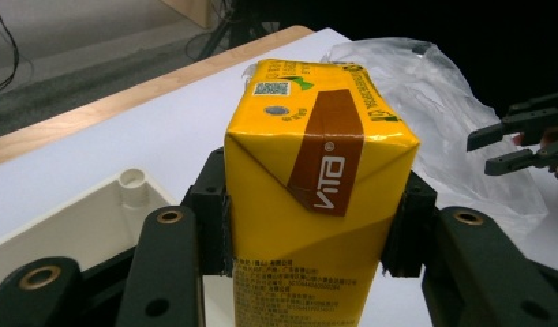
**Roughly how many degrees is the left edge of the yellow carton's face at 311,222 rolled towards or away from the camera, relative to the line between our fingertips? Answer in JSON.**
{"direction": "away", "degrees": 3}

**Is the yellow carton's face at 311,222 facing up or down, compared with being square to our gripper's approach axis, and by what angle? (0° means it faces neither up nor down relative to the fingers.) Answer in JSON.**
{"direction": "down", "degrees": 10}

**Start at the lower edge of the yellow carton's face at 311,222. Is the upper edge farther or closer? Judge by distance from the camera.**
Closer

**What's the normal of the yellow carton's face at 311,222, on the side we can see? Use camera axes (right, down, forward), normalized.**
[-0.02, 0.46, -0.89]

